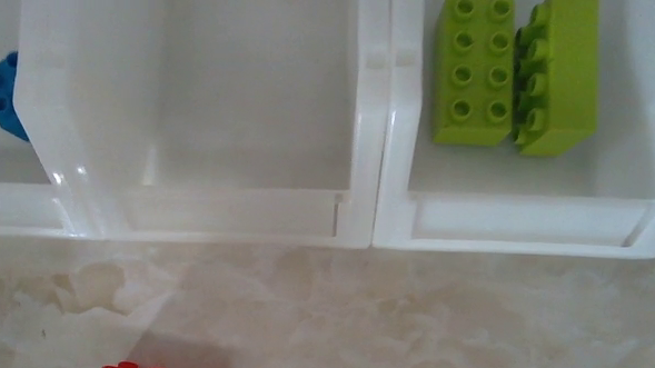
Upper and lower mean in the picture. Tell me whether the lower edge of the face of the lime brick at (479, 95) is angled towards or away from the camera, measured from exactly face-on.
towards
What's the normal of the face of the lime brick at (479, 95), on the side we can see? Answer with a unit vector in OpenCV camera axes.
(0.00, -0.23, -0.97)
